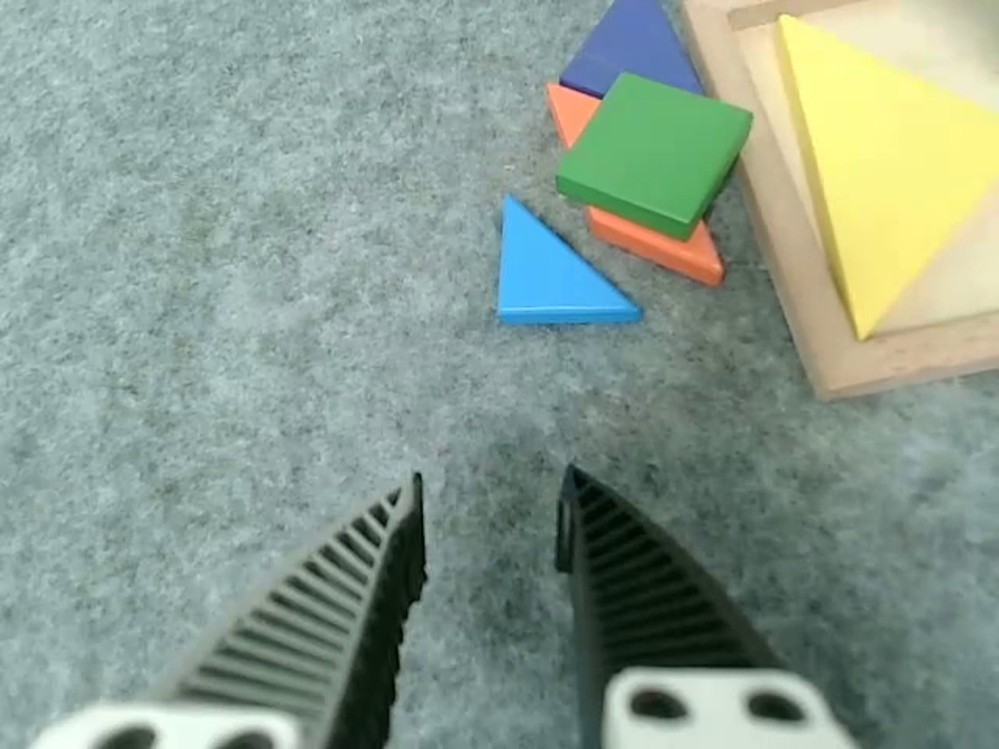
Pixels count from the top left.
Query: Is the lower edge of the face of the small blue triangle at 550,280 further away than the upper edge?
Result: No
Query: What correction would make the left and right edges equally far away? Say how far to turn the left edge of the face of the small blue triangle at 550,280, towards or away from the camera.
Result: Turn it towards the camera by 2 degrees
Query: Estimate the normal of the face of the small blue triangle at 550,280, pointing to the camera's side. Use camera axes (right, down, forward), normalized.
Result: x=-0.09, y=-0.44, z=-0.90
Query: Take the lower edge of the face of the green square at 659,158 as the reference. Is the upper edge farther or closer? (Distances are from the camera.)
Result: Farther
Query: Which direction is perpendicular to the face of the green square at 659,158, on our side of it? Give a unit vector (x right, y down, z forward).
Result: x=-0.11, y=-0.34, z=-0.93
